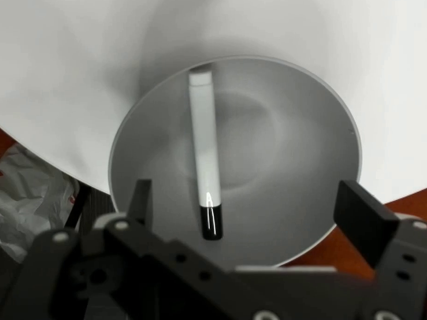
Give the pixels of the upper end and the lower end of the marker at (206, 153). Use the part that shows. (199, 67) and (213, 240)
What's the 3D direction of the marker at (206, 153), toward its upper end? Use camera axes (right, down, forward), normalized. [-0.06, -0.89, -0.45]
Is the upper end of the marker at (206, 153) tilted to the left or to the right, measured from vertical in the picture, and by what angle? 5° to the left
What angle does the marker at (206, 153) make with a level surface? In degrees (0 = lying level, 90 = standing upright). 1°
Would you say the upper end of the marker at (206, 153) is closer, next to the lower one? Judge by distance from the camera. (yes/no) yes
